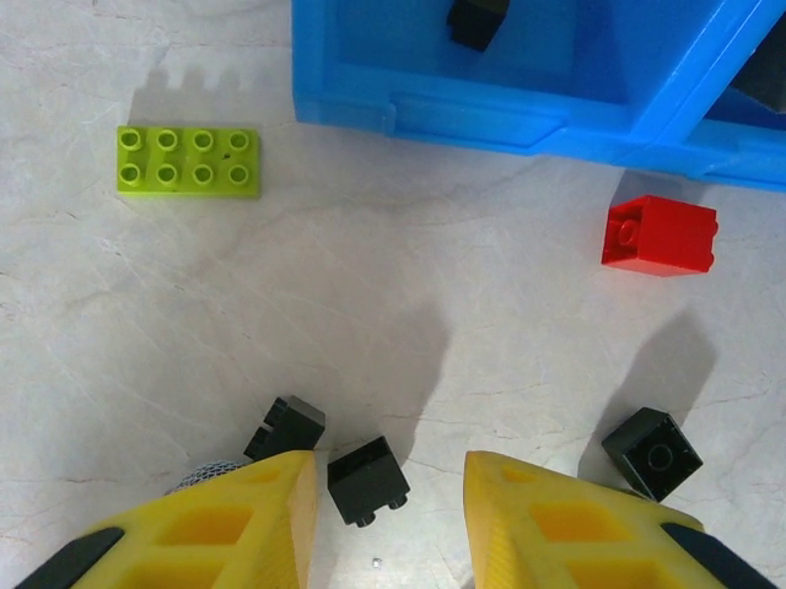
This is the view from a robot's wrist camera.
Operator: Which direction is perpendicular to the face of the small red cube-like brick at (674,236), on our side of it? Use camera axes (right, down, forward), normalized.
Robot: (0.12, -0.03, -0.99)
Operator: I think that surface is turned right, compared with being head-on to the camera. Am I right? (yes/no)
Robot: Yes.
